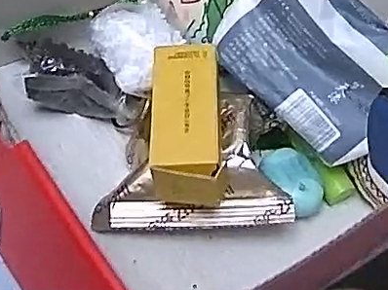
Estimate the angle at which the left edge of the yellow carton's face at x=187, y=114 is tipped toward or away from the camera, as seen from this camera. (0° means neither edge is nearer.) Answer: 7 deg away
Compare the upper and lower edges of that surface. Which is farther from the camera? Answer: upper
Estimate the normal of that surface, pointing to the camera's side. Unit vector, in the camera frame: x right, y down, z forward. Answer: (-0.09, -0.52, -0.85)
